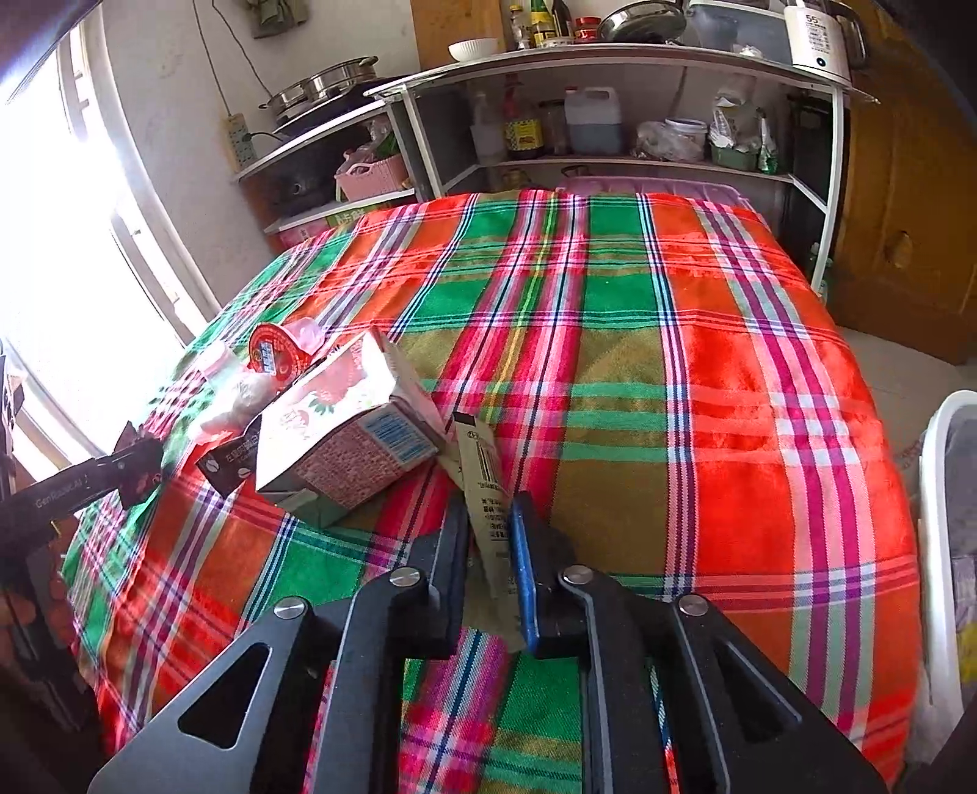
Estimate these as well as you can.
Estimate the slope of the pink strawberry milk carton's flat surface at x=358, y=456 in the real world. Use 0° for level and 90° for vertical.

84°

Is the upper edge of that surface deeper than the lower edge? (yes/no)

No

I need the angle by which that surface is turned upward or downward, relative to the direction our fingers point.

Downward by 24°

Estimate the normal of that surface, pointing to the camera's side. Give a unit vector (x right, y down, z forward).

x=0.36, y=0.55, z=-0.75

